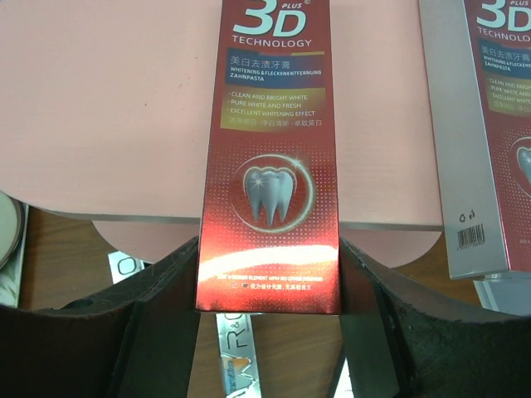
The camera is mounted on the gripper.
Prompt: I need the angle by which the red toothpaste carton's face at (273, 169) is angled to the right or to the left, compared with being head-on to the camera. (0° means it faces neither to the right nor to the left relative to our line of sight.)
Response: 4 degrees to the right

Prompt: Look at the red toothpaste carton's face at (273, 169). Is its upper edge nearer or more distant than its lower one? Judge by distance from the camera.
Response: More distant

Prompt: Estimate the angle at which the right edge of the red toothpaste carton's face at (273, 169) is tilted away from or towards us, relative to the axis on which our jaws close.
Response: 4 degrees away from us

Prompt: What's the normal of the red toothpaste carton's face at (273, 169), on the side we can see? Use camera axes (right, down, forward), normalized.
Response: [0.05, -0.29, -0.96]

